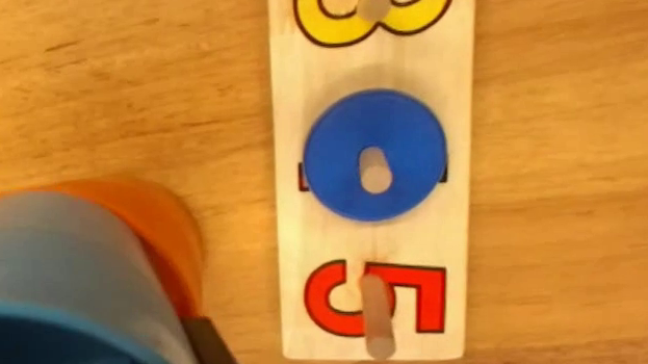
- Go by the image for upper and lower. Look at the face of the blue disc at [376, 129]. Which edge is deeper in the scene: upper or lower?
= lower
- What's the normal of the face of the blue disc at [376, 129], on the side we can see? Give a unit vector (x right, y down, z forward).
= x=-0.02, y=0.21, z=-0.98
